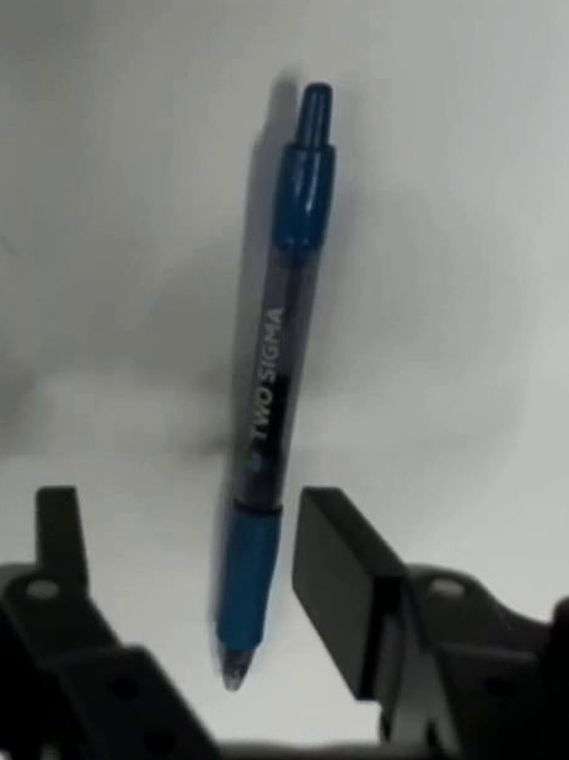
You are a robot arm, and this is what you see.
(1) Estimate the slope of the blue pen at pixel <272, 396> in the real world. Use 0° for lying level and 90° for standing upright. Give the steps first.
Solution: Ends: upper <317, 84>; lower <230, 690>
Axis, lower to upper (right, down, forward): [0.12, -0.95, -0.29]
Up: [0.31, 0.34, -0.89]
Result: 2 degrees
